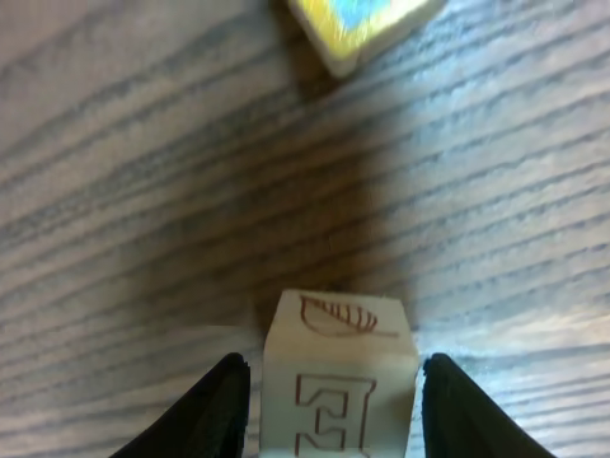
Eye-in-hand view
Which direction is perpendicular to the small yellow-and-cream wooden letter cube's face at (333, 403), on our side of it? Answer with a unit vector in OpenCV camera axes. (-0.05, 0.20, -0.98)
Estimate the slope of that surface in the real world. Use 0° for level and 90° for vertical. 4 degrees
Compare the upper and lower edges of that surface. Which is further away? the lower edge
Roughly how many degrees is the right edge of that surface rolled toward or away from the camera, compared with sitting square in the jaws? away from the camera by 1 degree
